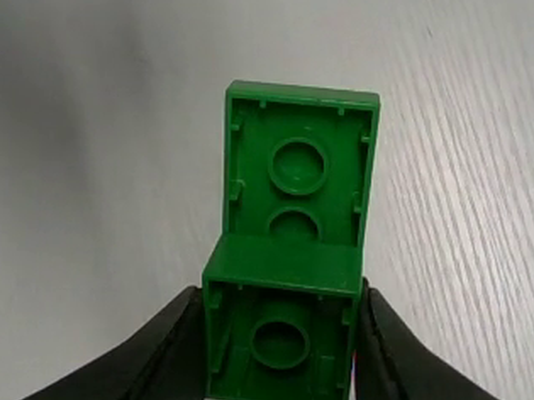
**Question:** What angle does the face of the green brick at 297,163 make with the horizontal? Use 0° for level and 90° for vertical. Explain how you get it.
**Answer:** Normal (right, down, forward): [-0.16, 0.33, -0.93]
Up: [-0.17, -0.14, -0.98]
Result: 27 degrees

